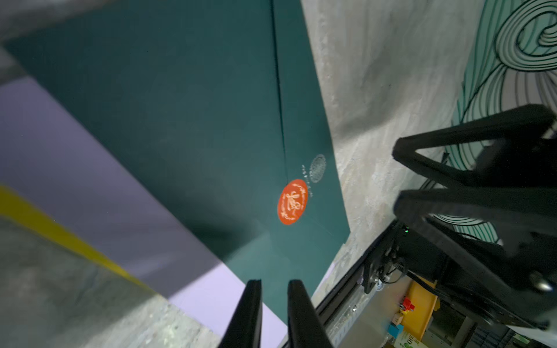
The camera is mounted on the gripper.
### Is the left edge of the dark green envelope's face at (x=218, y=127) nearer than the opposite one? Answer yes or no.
yes

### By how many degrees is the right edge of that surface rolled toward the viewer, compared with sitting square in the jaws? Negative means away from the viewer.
-39

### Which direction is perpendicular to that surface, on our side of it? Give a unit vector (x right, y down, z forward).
[0.64, 0.28, -0.71]

